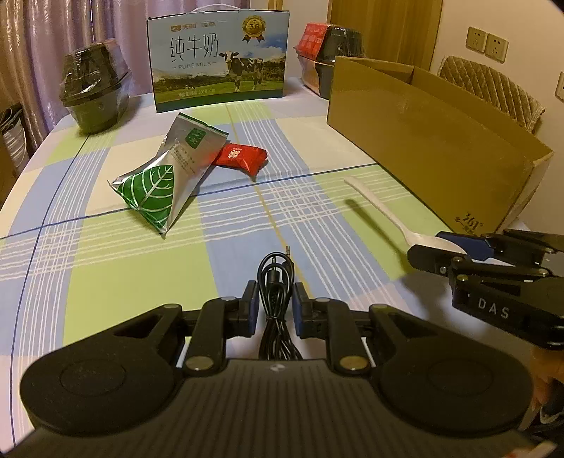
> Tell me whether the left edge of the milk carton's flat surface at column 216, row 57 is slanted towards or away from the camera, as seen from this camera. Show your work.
Normal (right, down, forward): (0.35, 0.70, -0.62)
Result: Towards the camera.
